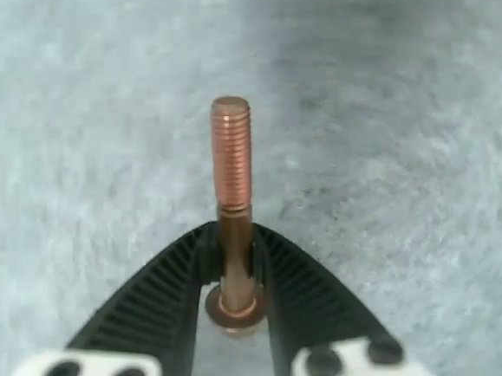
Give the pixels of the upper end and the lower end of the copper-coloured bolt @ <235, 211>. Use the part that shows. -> <231, 97> and <240, 335>
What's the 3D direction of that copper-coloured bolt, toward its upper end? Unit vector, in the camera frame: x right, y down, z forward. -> (-0.02, -0.87, -0.49)
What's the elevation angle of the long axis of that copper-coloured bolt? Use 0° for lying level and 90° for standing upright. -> 6 deg
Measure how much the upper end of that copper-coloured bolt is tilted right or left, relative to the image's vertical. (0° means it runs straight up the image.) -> left by 2 deg
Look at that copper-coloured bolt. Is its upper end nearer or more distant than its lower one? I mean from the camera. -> nearer
